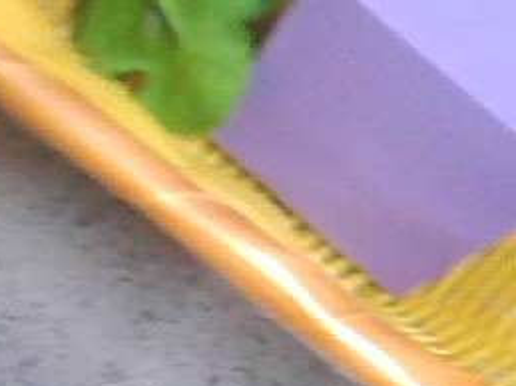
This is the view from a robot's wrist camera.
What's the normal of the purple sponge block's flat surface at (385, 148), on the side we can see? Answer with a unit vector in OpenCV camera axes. [-0.54, 0.63, -0.56]
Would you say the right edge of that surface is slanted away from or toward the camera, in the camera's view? Toward the camera.
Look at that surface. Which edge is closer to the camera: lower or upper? The upper edge.
